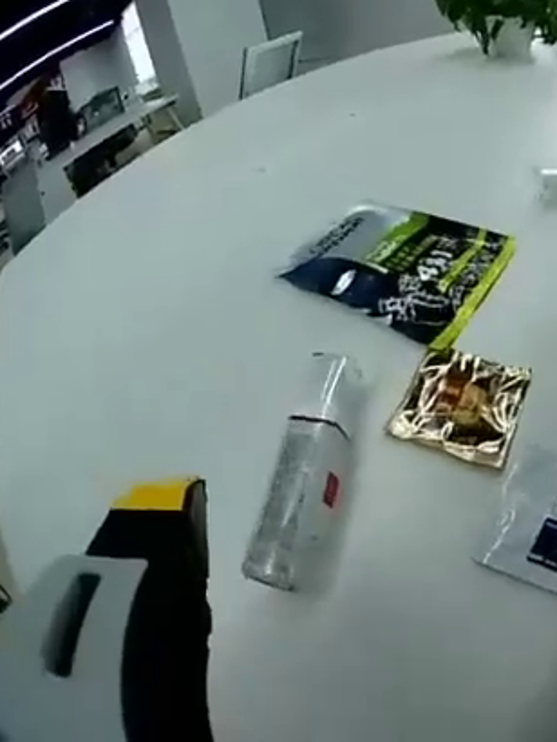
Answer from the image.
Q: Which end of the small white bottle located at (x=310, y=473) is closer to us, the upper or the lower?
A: The lower end
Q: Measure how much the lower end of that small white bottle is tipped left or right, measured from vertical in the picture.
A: Left by 15°
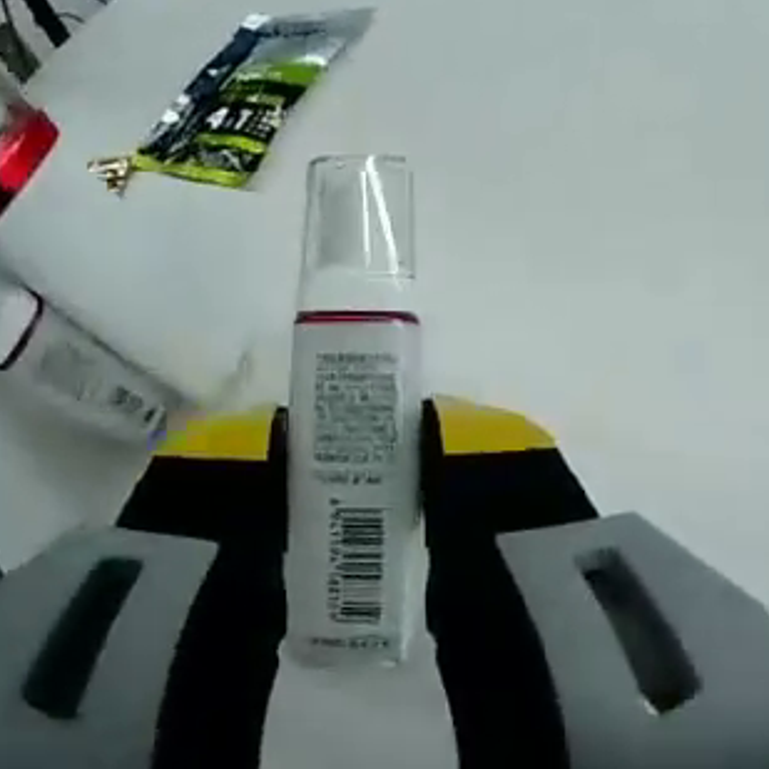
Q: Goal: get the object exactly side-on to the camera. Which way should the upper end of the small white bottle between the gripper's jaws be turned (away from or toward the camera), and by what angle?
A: Turn it toward the camera by 2°
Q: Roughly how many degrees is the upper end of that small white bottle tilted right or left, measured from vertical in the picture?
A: Right by 2°
